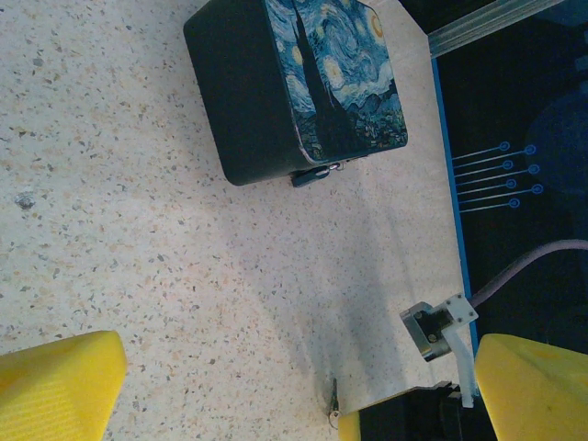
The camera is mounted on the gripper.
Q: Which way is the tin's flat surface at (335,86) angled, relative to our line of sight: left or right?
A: Right
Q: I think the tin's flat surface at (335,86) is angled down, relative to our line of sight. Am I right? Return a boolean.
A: False
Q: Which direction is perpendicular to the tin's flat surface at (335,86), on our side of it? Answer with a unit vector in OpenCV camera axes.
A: [0.75, -0.15, -0.64]
